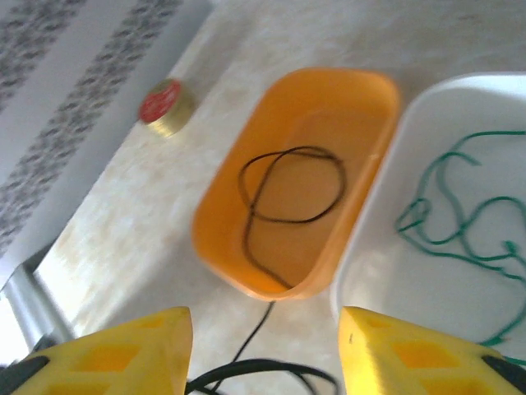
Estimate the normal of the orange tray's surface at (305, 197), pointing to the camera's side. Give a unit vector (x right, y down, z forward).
(-0.48, -0.41, -0.77)
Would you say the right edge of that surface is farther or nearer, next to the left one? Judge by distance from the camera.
Nearer.
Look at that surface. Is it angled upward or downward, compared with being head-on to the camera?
Up.
